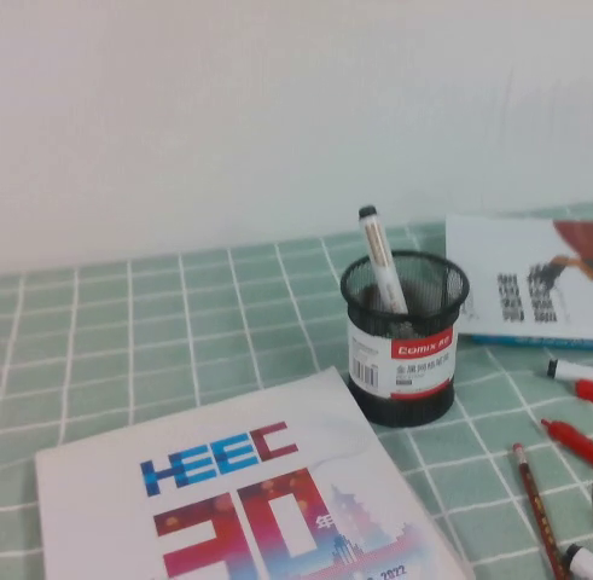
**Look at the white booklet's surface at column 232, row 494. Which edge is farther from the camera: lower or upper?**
the upper edge

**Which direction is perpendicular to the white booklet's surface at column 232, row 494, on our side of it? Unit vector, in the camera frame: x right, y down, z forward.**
(-0.06, -0.85, -0.52)

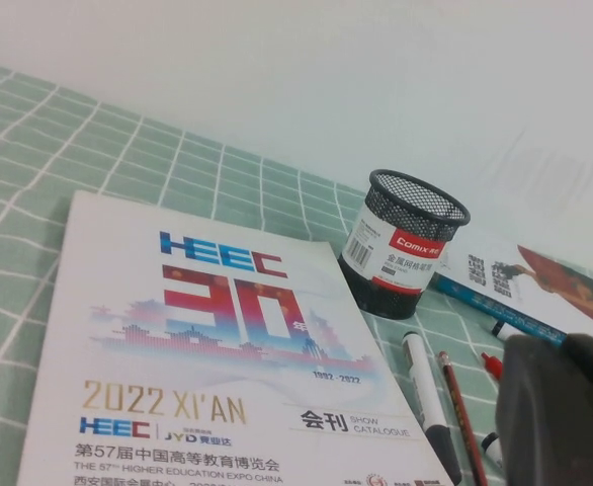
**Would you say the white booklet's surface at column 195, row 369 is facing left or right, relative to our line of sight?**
right

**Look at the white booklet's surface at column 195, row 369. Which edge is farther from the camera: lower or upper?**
the upper edge

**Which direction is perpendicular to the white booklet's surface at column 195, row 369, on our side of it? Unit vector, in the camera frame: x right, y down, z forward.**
(0.34, -0.85, -0.39)

